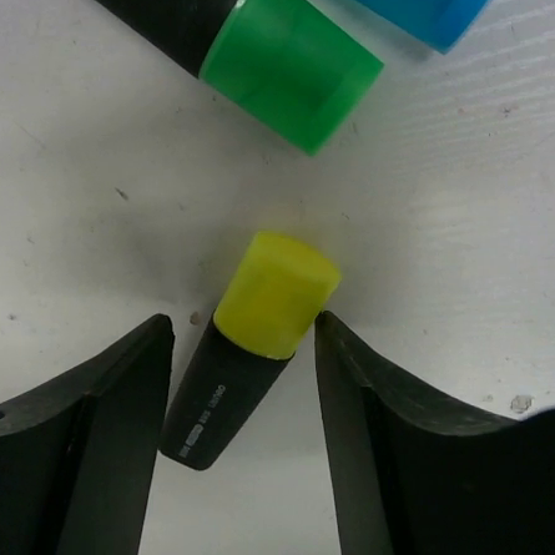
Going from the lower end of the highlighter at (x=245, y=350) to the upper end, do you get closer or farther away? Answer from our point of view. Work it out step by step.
Ends: upper (x=307, y=246); lower (x=178, y=463)
Axis, lower to upper (right, down, forward): x=0.41, y=-0.72, z=-0.55
Result: Closer.
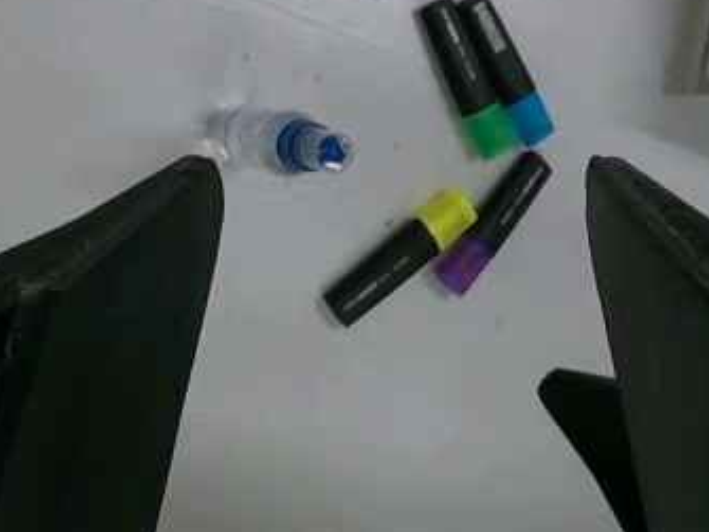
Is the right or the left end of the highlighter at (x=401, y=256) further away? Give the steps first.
Ends: right (x=468, y=201); left (x=333, y=312)
Axis, left to right (right, down, forward): x=0.77, y=-0.60, z=0.22
Result: Right.
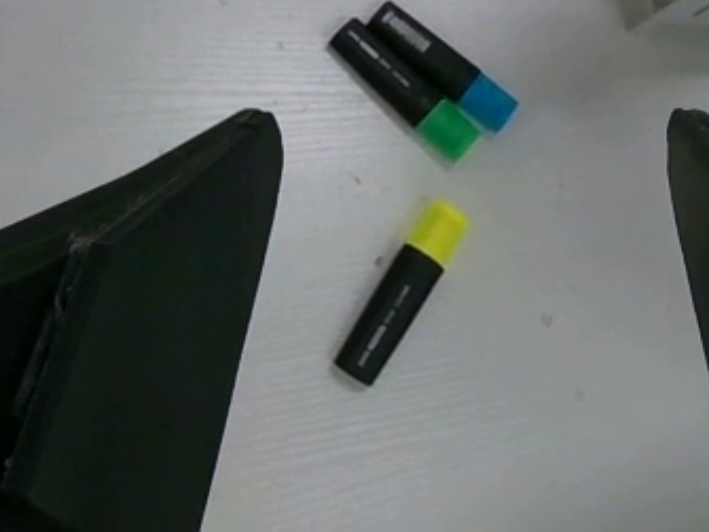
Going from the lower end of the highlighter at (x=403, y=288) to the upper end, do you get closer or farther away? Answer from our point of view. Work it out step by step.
Ends: upper (x=453, y=207); lower (x=350, y=376)
Axis, lower to upper (right, down, forward): x=0.54, y=-0.81, z=0.22
Result: Farther away.
